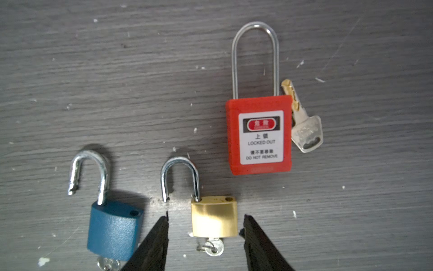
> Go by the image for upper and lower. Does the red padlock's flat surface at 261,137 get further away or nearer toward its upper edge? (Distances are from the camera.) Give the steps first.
Normal (right, down, forward): (0.05, 0.15, -0.99)
Result: Nearer.
